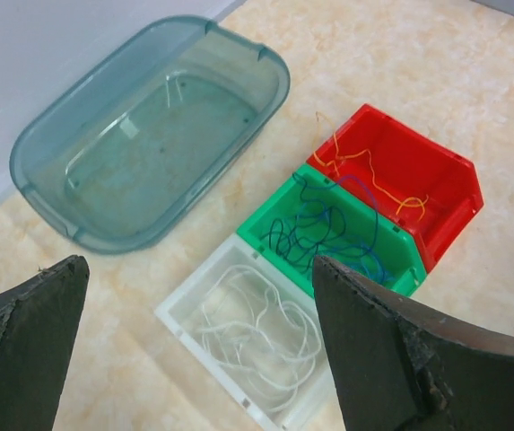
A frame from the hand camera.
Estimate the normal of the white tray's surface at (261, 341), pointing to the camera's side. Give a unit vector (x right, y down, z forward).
(0.02, -0.43, -0.90)
